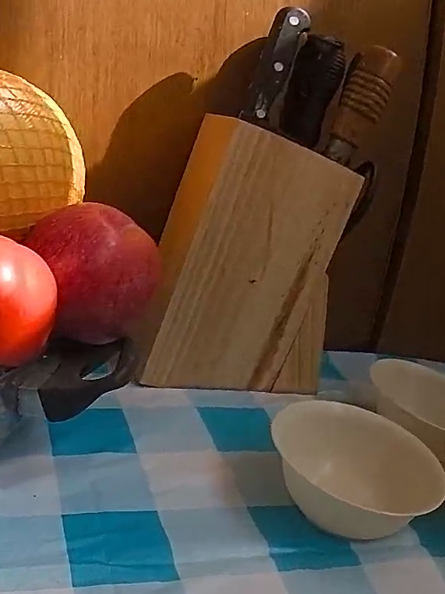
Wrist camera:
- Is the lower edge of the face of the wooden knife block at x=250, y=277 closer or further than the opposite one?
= further
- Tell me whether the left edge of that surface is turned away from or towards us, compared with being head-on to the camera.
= towards us
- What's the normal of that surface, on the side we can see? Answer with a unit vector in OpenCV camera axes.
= x=0.30, y=0.34, z=-0.89
